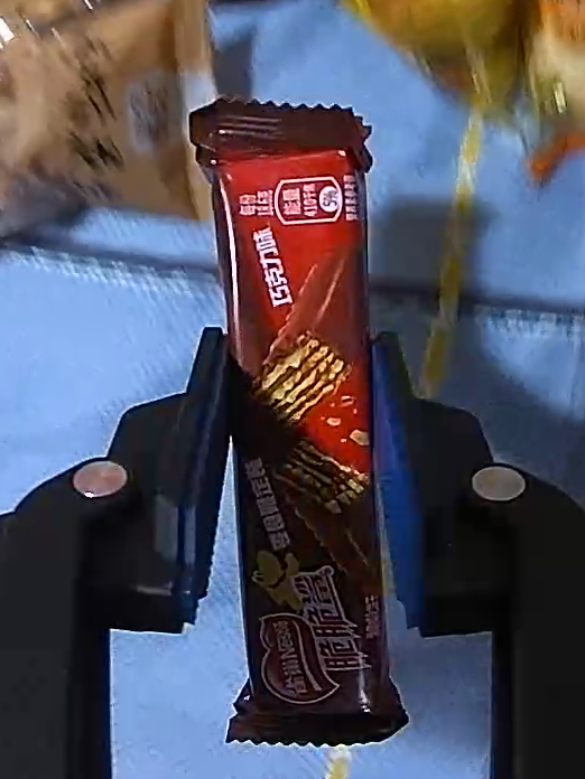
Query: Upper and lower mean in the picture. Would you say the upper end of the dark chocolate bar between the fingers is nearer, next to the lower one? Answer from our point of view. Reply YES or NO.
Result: YES
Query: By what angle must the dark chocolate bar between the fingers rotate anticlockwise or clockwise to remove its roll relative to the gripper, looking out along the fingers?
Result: Turn it 5 deg clockwise.
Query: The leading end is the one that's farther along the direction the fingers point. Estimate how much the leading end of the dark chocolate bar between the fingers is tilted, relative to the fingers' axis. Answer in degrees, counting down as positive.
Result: -68
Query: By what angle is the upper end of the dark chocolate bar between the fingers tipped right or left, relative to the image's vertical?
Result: 5 deg left.
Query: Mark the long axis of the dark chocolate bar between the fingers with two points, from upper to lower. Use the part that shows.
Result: (278, 97) and (329, 744)
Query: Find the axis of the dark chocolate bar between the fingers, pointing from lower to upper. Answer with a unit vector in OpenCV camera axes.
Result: [-0.07, -0.98, -0.19]
